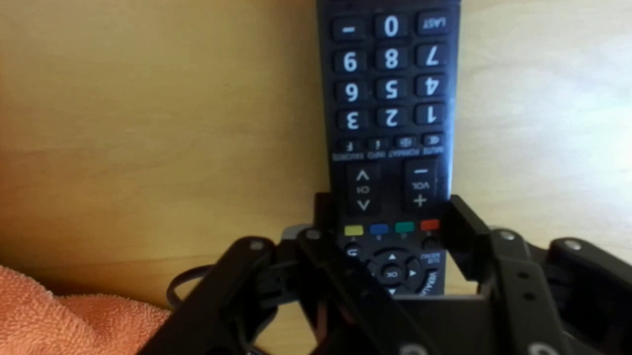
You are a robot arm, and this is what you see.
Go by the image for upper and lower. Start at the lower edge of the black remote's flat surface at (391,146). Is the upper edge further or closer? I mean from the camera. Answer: closer
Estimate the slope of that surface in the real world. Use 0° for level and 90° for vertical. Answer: 1°
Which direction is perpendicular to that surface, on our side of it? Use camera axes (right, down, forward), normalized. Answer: (0.02, 0.35, -0.94)
